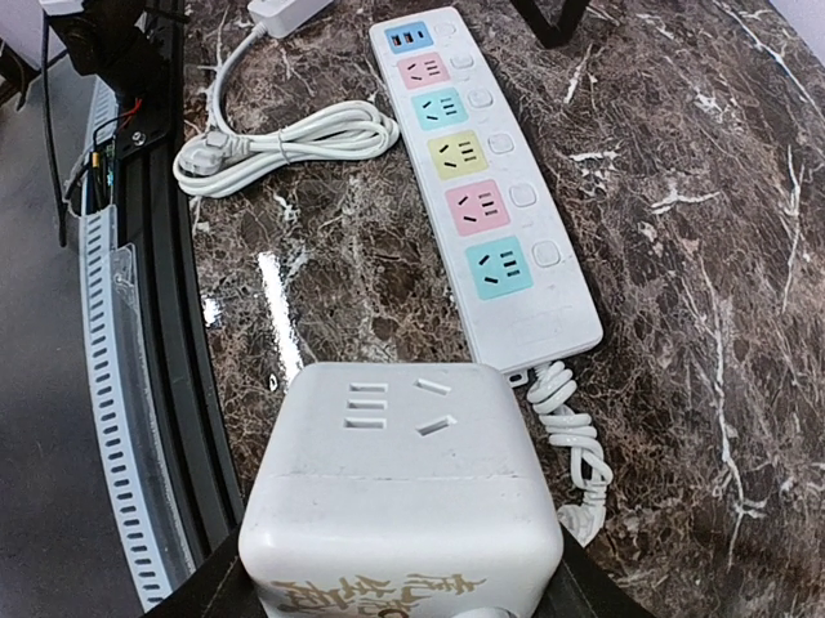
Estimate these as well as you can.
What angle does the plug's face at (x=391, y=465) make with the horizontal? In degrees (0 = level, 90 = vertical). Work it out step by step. Normal (right, down, forward): x=0.08, y=-0.90, z=-0.43
Up: x=-0.10, y=-0.23, z=-0.97
Result: 52 degrees.
